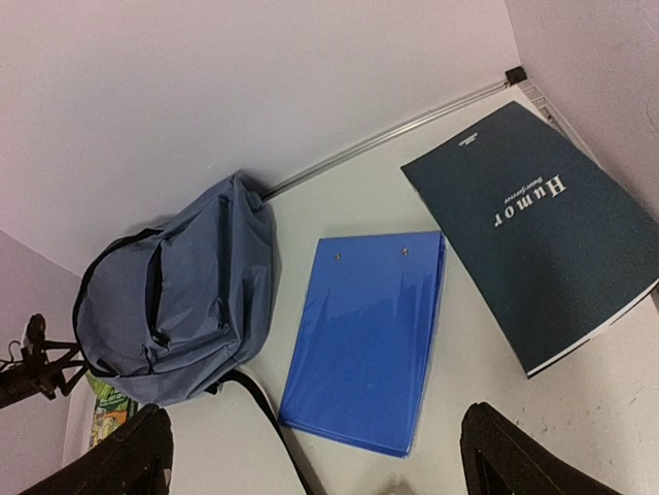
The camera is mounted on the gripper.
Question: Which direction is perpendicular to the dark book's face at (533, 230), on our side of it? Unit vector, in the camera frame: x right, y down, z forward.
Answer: (-0.53, -0.47, -0.70)

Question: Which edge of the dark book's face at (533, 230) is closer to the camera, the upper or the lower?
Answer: Lower

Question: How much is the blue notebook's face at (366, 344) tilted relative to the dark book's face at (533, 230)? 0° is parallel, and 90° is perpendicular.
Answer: 4 degrees

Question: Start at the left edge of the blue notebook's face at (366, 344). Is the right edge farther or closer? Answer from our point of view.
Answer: Closer

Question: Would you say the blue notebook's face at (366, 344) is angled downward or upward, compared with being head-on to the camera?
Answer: Up

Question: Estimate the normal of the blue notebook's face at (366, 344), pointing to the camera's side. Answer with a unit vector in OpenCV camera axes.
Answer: (-0.55, -0.41, -0.73)

